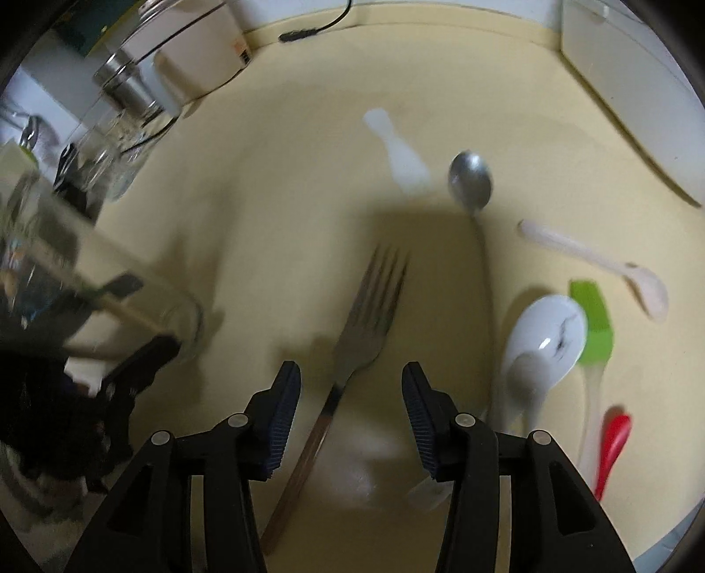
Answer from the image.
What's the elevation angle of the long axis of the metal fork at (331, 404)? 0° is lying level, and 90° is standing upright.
0 degrees
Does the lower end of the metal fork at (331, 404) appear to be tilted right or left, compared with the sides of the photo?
left
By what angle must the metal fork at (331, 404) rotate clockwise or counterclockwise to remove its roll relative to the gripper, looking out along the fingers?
turn it 25 degrees counterclockwise
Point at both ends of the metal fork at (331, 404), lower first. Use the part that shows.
(262, 552) and (396, 249)
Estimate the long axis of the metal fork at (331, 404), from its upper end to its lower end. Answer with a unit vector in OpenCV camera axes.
x=-0.39, y=0.90, z=-0.21
